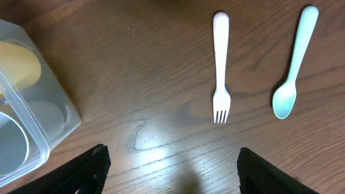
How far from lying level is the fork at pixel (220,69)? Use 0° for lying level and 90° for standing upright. 1°
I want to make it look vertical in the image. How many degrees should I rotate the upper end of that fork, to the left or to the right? Turn it 1° to the right
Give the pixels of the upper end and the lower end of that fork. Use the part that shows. (220,12) and (221,122)
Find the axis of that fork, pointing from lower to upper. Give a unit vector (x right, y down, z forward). (-0.06, -0.98, -0.18)
